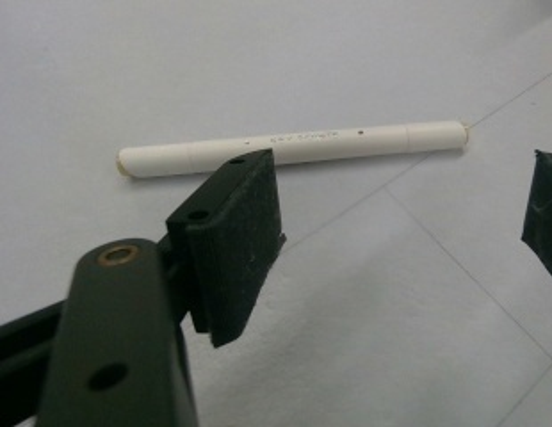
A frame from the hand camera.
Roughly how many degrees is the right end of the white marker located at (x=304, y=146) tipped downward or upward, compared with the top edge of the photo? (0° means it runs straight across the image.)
4 degrees upward
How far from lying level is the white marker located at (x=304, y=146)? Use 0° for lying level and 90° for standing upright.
0 degrees
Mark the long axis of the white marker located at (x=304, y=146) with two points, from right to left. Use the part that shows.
(x=467, y=134) and (x=116, y=161)
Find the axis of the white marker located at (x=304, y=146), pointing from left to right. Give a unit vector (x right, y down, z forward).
(0.99, -0.10, -0.13)
